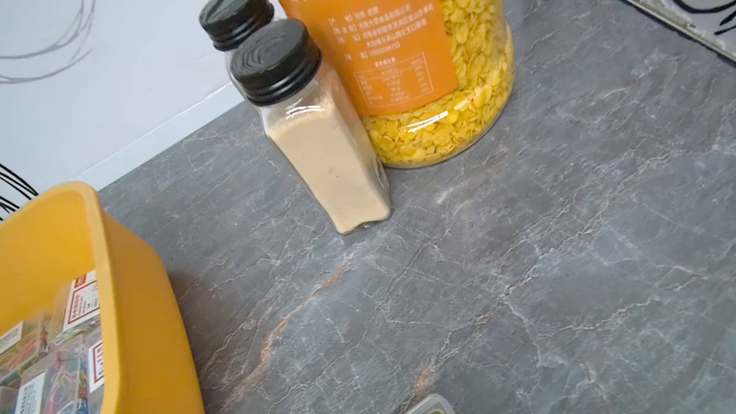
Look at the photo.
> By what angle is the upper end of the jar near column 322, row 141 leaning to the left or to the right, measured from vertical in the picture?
left by 33 deg
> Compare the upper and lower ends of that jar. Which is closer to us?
upper
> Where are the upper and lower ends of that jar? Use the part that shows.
column 252, row 34 and column 377, row 224
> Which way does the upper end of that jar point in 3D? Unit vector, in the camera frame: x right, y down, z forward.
[-0.46, -0.66, -0.60]
